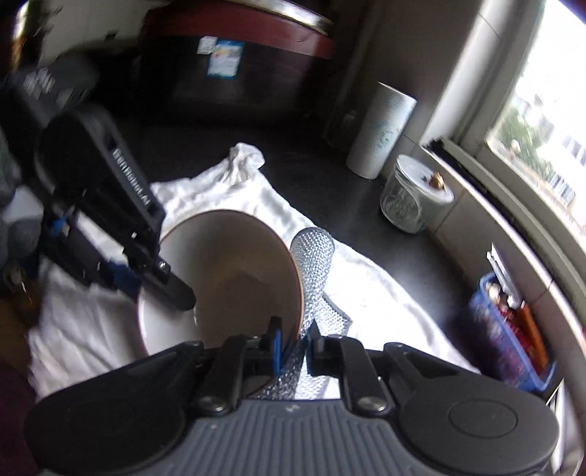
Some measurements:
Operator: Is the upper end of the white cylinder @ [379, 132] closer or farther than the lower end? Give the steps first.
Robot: Ends: upper [397, 89]; lower [360, 176]
Axis, lower to upper (right, down, forward): [0.25, -0.74, -0.62]
Result: closer
